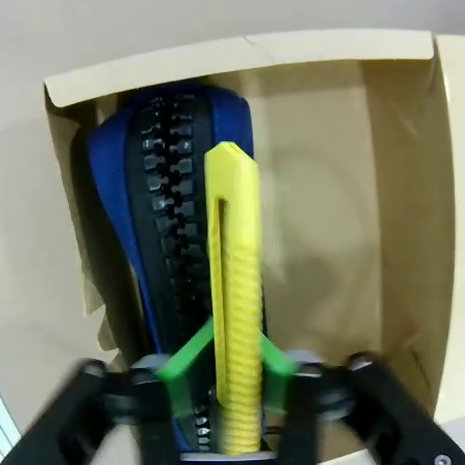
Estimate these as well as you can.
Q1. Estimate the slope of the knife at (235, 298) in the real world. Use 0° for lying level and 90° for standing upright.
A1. 4°

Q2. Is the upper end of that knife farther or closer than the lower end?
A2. Closer

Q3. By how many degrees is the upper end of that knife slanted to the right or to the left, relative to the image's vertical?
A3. Left by 2°

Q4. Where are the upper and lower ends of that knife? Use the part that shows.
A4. (230, 142) and (238, 454)

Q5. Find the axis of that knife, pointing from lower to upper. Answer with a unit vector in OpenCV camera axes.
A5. x=-0.03, y=-0.98, z=-0.17

